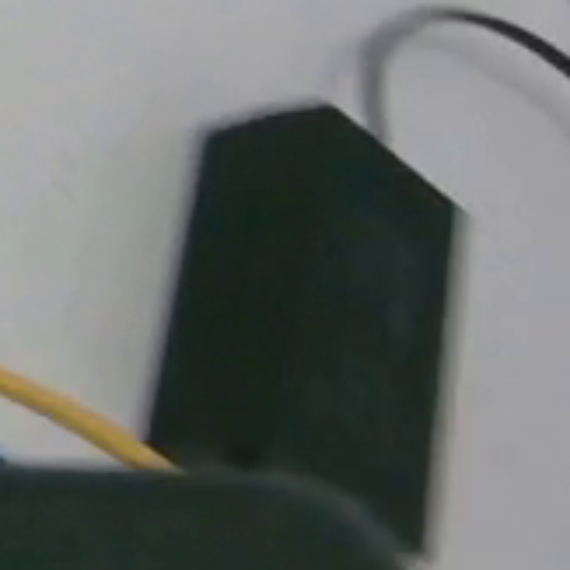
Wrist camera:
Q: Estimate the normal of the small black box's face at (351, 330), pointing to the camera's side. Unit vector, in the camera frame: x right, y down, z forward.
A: (0.81, -0.18, -0.56)
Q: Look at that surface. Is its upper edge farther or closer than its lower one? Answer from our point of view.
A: Farther.
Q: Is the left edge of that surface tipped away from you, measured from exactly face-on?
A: No.
